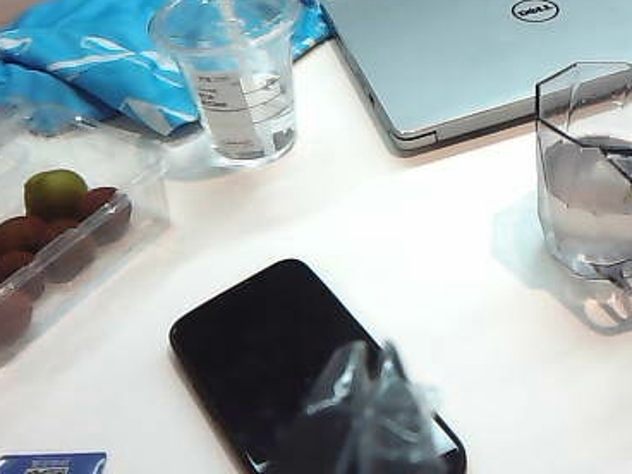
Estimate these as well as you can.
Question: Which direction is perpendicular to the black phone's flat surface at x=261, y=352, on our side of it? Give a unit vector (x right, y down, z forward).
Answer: (-0.15, -0.69, -0.70)

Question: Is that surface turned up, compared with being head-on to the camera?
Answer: Yep.

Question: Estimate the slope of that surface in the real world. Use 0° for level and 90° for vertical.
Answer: 1 deg.

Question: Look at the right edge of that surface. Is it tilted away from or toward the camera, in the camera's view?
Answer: Toward.

